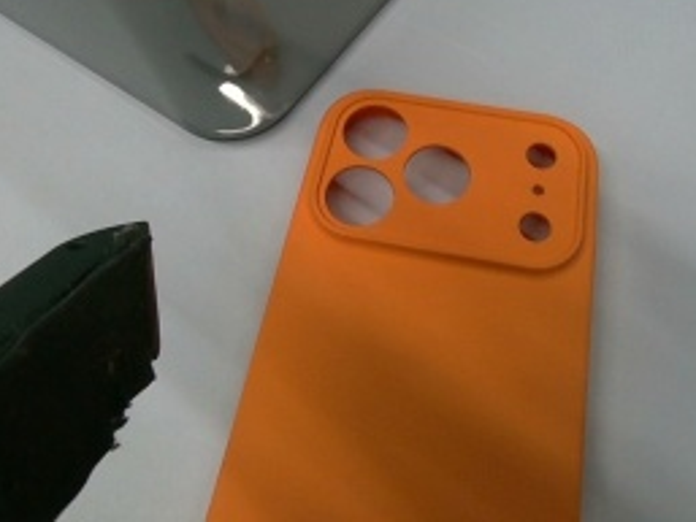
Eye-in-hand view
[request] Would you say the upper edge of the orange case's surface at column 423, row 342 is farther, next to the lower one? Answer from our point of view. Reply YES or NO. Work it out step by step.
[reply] Normal (right, down, forward): x=-0.09, y=-0.30, z=-0.95
Result: YES
